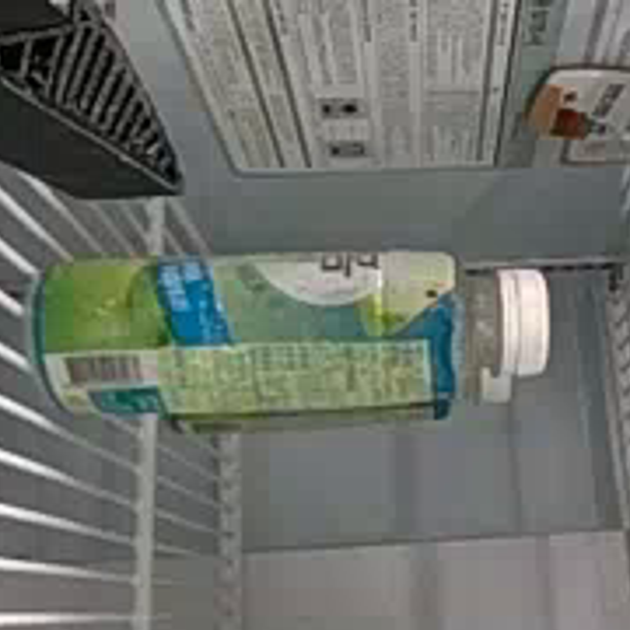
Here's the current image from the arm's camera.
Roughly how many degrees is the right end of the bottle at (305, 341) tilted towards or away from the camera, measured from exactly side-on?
towards by 5°
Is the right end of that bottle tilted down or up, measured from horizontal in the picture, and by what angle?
up by 1°
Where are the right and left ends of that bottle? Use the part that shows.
(547, 335) and (32, 348)
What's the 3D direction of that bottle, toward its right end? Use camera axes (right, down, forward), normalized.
(1.00, -0.03, -0.06)
